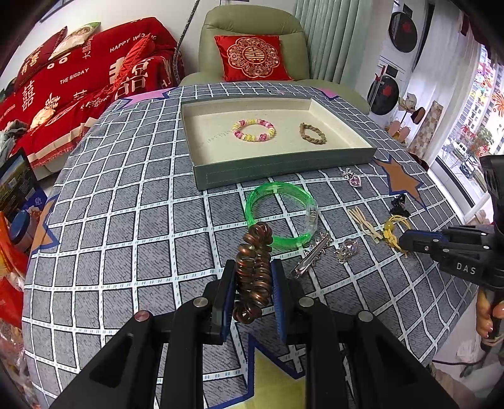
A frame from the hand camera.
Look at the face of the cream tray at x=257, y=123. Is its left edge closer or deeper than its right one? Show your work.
Normal (right, down, forward): x=0.10, y=-0.64, z=-0.76
Result: closer
